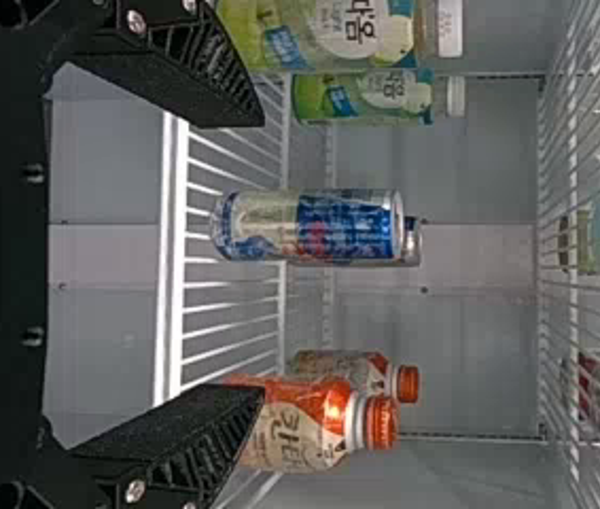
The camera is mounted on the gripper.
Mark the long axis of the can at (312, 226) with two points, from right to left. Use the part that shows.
(403, 222) and (211, 231)
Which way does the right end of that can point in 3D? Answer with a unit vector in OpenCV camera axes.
[0.94, -0.04, -0.35]
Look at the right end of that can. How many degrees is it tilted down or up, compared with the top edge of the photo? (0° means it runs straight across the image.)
Up by 3 degrees.
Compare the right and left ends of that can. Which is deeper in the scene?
The left end.
